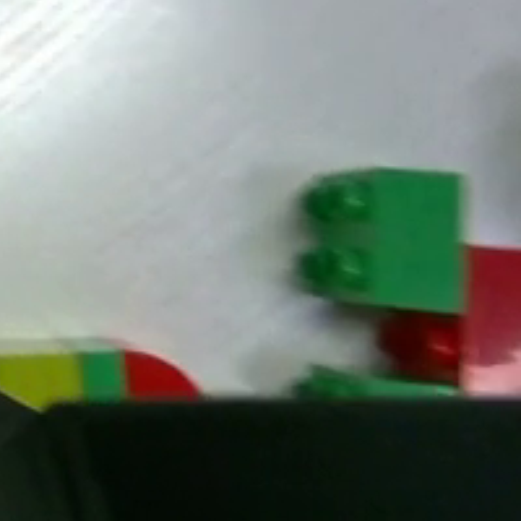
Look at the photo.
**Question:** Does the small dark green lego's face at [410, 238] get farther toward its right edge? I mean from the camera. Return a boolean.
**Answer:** true

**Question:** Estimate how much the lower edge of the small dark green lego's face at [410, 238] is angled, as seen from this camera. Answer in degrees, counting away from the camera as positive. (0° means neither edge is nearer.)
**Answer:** -3

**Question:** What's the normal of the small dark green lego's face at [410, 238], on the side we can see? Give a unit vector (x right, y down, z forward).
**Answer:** x=0.27, y=-0.02, z=-0.96

